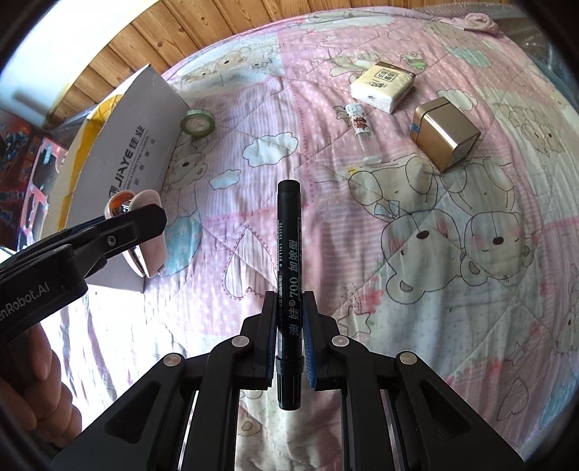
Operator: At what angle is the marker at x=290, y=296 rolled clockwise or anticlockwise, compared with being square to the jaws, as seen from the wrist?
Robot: 0 deg
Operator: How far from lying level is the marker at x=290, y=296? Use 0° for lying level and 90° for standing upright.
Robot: 1 deg
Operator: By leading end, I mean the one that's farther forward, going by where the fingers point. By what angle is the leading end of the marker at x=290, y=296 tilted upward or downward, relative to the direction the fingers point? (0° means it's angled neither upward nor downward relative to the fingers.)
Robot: upward by 61 deg
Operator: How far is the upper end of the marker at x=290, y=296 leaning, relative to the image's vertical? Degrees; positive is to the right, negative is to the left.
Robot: 0
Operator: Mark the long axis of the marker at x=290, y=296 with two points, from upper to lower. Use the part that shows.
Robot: x=289, y=179 and x=290, y=411
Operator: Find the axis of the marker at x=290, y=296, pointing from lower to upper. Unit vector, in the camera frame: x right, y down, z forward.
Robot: (-0.01, -0.97, 0.26)
